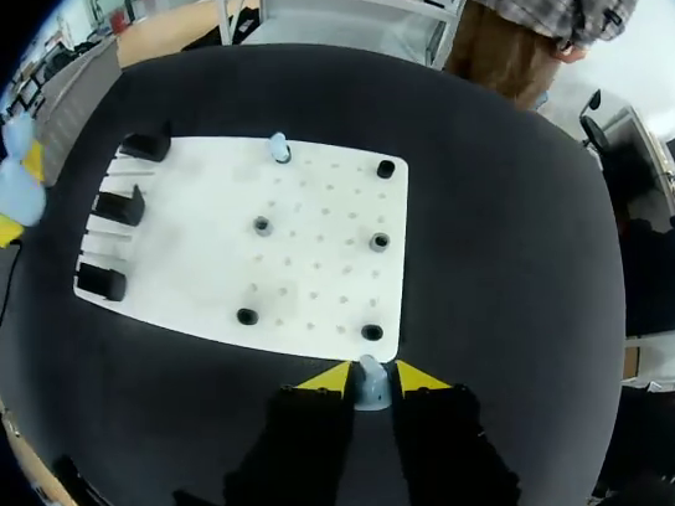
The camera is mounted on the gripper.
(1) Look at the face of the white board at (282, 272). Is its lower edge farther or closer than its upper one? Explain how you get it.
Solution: Normal (right, down, forward): [0.08, -0.26, -0.96]
Result: closer
